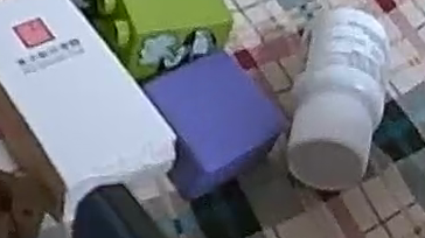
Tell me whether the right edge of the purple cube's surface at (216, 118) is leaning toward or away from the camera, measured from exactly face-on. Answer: Away.
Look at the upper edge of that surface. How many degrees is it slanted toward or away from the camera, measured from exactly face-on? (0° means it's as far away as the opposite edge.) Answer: Away by 38°.
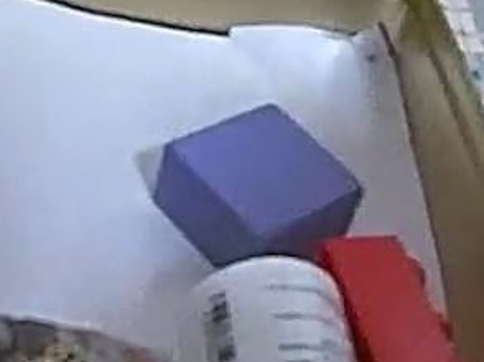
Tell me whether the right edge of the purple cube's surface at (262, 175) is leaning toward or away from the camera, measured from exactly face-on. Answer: Away.
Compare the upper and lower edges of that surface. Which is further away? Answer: Upper.
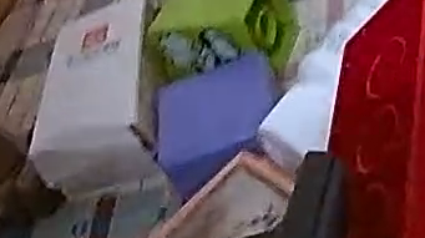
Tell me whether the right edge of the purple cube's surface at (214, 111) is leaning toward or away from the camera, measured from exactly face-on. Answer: Toward.
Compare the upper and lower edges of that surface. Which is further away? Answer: Upper.
